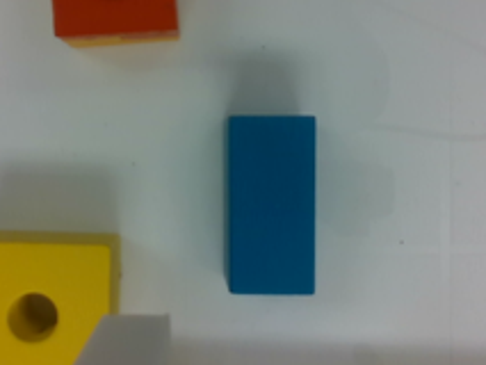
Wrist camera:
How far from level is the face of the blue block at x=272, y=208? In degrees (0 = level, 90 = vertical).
1°
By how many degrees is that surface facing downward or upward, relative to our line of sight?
7° downward
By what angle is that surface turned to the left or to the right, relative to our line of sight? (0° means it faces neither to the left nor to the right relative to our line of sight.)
5° to the right
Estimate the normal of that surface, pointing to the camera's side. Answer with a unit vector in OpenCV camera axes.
[0.05, 0.09, -1.00]
